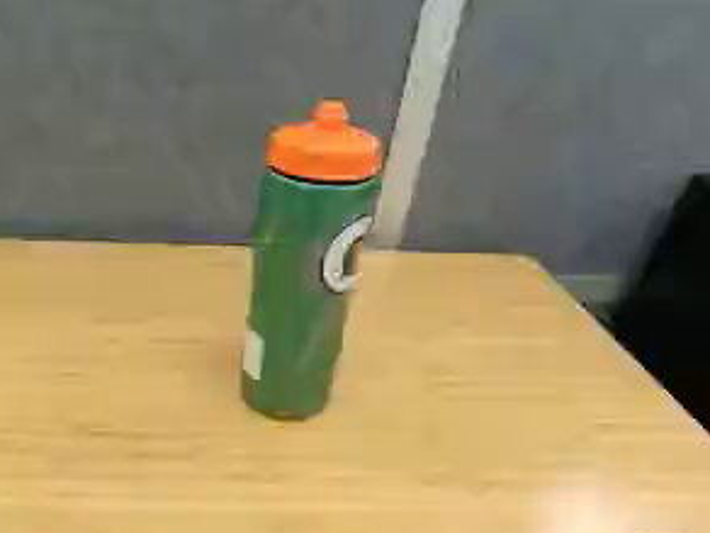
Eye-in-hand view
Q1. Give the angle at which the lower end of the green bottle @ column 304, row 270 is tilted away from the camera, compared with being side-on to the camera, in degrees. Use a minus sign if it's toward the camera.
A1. 23

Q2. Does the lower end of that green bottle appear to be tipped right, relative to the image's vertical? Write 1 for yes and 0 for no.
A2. 0

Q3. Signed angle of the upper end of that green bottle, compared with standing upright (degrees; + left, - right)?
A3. -1

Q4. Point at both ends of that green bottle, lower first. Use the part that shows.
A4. column 275, row 417 and column 337, row 101

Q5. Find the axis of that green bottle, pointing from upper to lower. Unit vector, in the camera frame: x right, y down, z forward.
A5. (-0.20, 0.91, 0.35)

